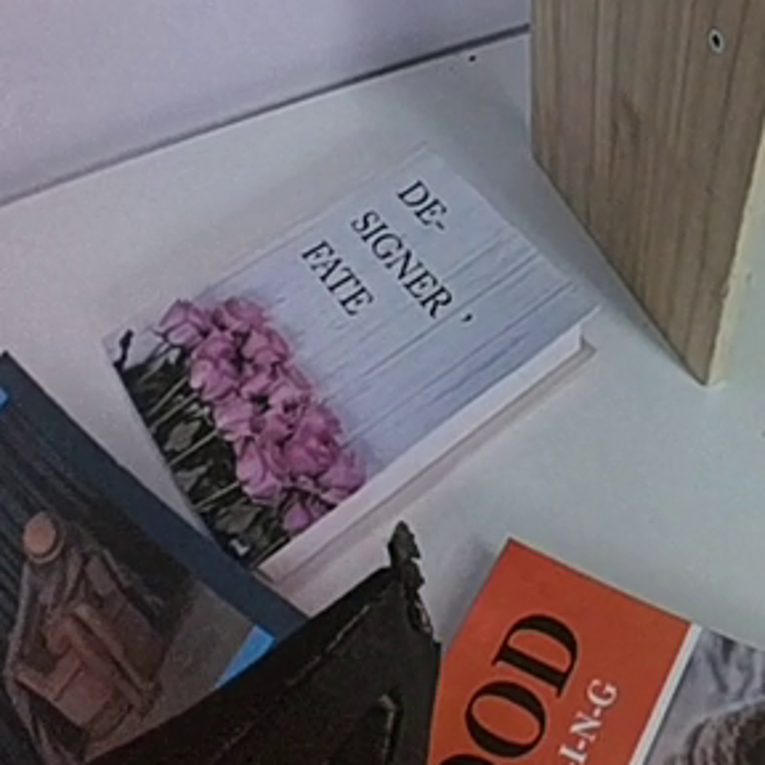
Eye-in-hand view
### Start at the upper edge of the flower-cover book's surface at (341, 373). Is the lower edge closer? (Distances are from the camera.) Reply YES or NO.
YES

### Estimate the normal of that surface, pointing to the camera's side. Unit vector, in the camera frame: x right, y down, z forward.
x=-0.18, y=-0.51, z=-0.84

